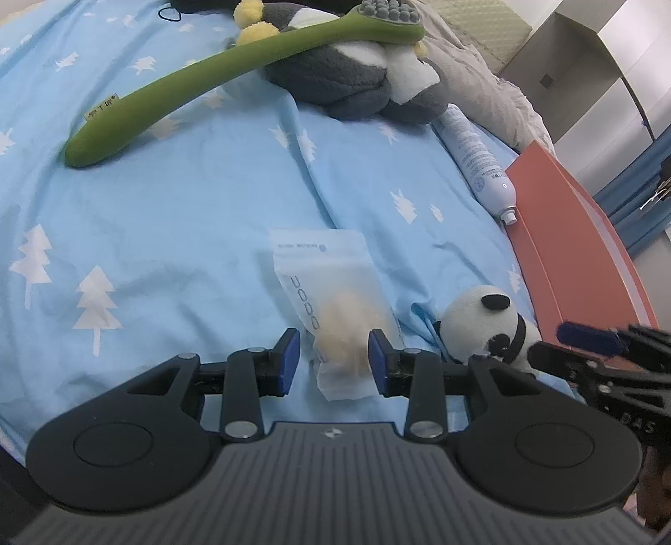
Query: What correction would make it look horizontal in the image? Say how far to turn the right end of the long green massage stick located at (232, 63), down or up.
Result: turn it down by 23 degrees
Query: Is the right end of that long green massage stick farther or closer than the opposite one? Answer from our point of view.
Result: farther
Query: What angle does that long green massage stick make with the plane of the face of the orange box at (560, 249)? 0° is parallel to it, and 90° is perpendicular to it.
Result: 30 degrees
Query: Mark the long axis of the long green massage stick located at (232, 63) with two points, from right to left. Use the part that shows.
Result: (421, 15) and (65, 164)
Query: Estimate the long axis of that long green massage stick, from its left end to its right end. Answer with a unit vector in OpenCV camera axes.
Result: (0.64, -0.65, 0.42)
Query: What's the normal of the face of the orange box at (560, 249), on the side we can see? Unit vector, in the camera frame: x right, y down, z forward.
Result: (-0.89, -0.31, -0.34)
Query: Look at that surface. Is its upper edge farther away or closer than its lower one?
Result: farther away
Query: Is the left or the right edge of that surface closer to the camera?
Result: right
